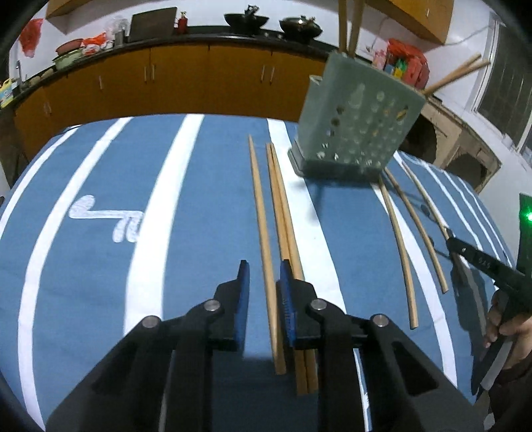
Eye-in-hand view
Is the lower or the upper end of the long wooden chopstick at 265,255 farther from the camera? Upper
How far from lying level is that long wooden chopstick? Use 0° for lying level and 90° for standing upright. 0°
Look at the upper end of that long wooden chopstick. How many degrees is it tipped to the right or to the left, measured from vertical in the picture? Left by 7°
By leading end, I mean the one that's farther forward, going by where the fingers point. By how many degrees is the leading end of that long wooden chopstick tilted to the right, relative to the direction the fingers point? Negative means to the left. -7
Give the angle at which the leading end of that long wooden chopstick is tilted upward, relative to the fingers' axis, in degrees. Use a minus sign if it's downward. 36
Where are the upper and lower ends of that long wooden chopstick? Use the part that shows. 251,134 and 280,374
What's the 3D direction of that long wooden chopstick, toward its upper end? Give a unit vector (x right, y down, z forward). x=-0.11, y=-0.77, z=0.63
